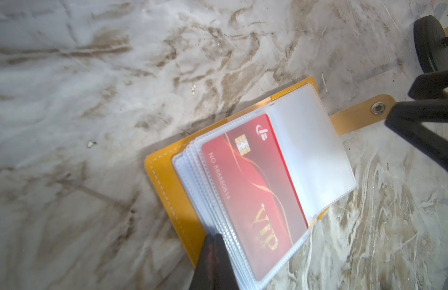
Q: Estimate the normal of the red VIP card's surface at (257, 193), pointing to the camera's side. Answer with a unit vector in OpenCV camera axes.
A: x=0.48, y=-0.12, z=-0.87
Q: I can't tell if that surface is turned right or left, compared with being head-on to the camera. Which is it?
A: Right
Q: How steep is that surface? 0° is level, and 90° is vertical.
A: 1°
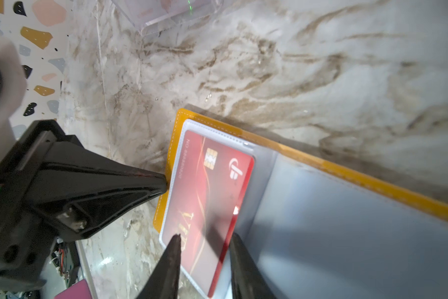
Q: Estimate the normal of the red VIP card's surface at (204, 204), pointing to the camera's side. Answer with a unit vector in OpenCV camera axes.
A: x=-0.60, y=-0.02, z=-0.80
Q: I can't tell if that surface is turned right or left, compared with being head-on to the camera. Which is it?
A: Left
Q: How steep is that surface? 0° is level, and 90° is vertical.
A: 4°
